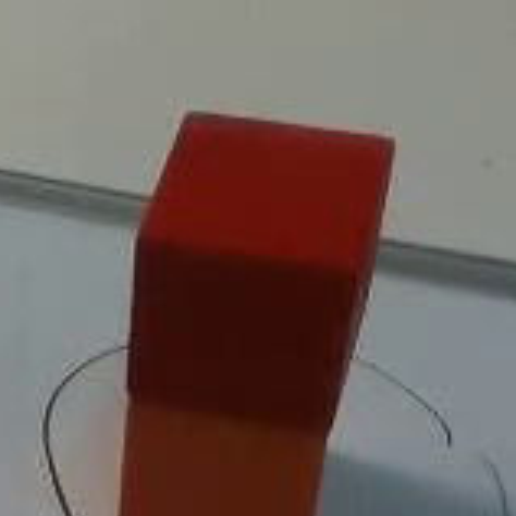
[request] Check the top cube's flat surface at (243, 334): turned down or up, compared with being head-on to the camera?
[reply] Down.
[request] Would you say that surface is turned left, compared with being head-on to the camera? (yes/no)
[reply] Yes.
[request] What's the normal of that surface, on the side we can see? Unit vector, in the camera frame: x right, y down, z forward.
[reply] [-0.14, 0.60, -0.79]
